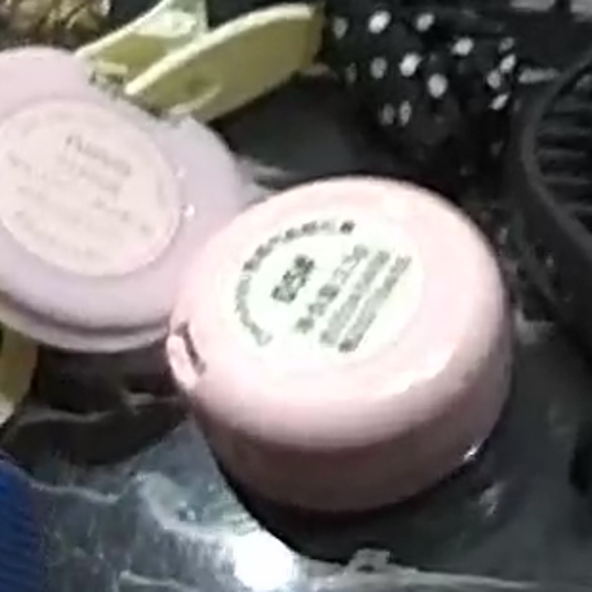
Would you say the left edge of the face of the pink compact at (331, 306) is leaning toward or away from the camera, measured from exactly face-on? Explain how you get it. Normal (right, down, forward): x=-0.21, y=-0.63, z=-0.75
Result: Away from the camera.
